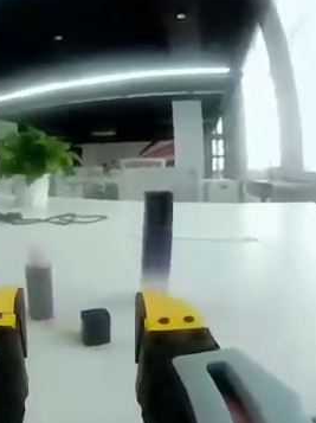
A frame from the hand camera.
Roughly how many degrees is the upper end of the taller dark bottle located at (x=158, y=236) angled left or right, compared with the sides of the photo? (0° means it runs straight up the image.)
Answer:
right by 3°
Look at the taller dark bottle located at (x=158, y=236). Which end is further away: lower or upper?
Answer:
the lower end
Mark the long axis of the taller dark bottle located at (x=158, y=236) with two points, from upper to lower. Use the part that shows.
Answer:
(x=159, y=191) and (x=154, y=282)
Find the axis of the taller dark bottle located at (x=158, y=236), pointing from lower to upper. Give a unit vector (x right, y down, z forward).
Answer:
[0.03, -0.99, -0.15]
